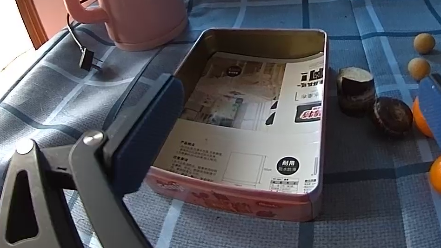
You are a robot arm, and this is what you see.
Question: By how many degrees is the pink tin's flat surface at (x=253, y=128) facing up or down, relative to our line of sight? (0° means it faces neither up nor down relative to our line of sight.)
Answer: 39 degrees up

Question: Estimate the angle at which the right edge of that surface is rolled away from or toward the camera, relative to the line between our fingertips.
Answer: 4 degrees toward

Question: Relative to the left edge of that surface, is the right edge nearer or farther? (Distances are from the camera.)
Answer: nearer

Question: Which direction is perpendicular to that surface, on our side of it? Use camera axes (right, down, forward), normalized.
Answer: [-0.23, -0.63, -0.74]

